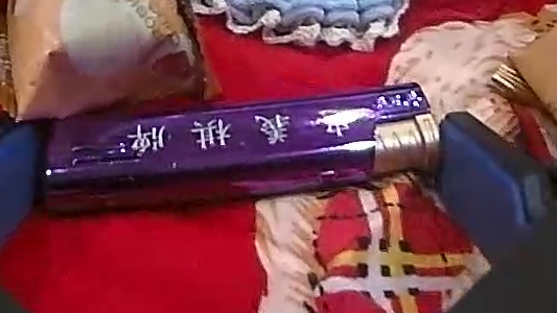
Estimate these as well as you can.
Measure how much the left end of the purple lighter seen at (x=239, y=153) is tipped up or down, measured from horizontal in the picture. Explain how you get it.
Ends: left (x=39, y=168); right (x=438, y=128)
Result: 6 degrees down
